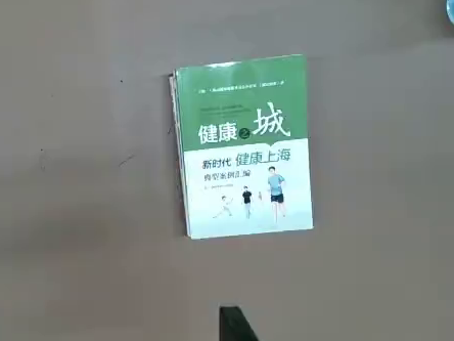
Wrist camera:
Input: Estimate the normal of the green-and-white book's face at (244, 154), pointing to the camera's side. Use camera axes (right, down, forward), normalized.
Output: [0.22, 0.15, -0.96]
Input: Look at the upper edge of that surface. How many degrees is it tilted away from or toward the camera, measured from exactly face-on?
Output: 7 deg toward.
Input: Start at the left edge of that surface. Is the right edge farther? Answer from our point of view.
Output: Yes.
